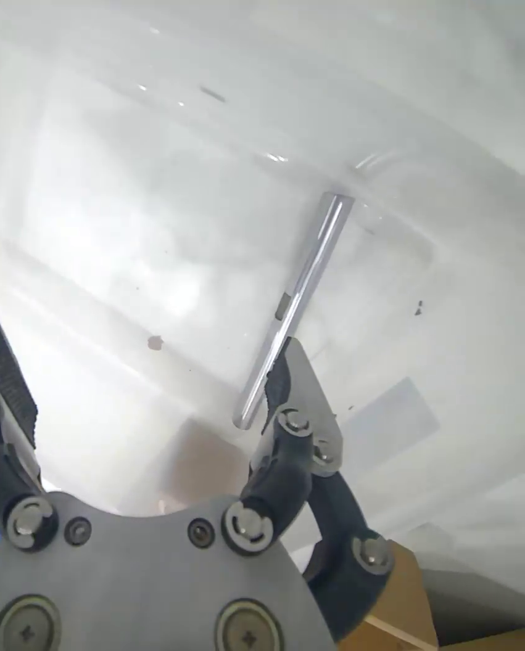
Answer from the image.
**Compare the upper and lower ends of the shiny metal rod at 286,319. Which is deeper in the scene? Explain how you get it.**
Ends: upper 343,195; lower 234,425
Axis, lower to upper (right, down, forward): x=0.34, y=-0.86, z=-0.39
Result: Lower

